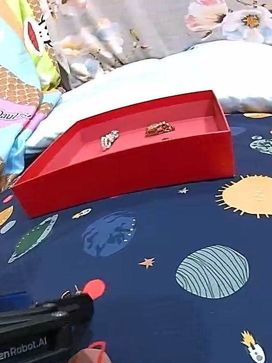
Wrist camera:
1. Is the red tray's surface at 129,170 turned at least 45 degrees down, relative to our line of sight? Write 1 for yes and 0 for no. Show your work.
Normal (right, down, forward): (-0.14, 0.51, -0.85)
Result: 0
